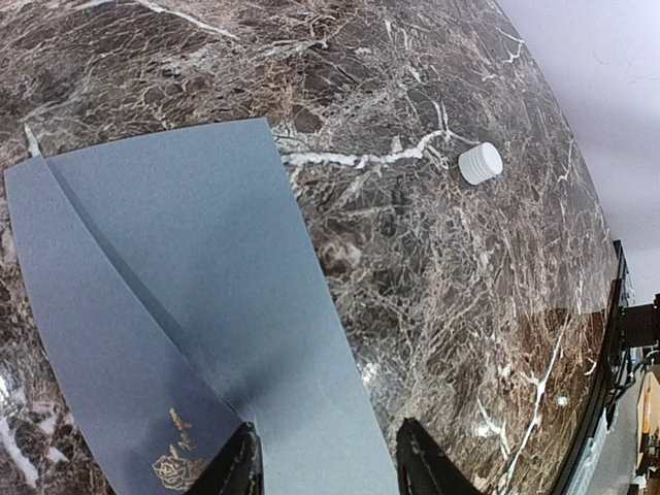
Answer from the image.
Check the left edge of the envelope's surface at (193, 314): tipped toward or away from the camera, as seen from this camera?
toward

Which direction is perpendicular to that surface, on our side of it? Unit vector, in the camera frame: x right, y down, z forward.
(0.54, -0.21, -0.81)

